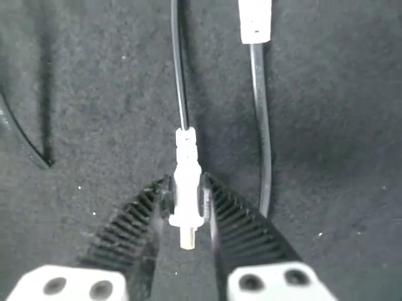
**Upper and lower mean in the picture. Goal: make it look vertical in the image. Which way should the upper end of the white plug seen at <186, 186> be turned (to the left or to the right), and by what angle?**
0°.

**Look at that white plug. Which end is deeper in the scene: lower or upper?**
Lower.

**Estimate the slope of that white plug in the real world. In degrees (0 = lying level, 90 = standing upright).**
24°.

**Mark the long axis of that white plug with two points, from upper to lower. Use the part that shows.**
<186, 127> and <186, 249>

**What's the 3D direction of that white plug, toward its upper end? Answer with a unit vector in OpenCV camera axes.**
(0.00, -1.00, -0.08)

